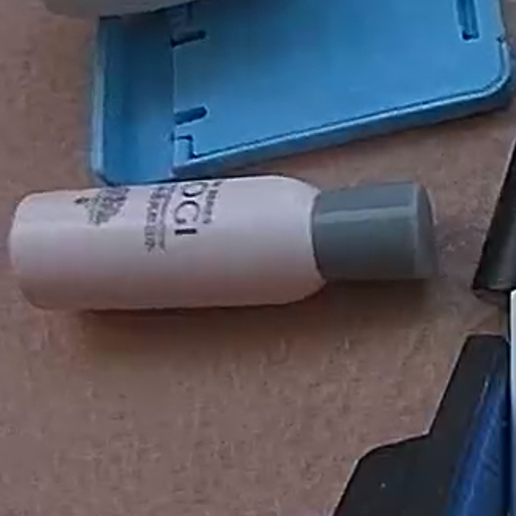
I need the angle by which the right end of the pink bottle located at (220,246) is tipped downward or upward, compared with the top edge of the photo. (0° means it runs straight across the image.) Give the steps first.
Ends: right (435,231); left (7,257)
Result: Upward by 3°
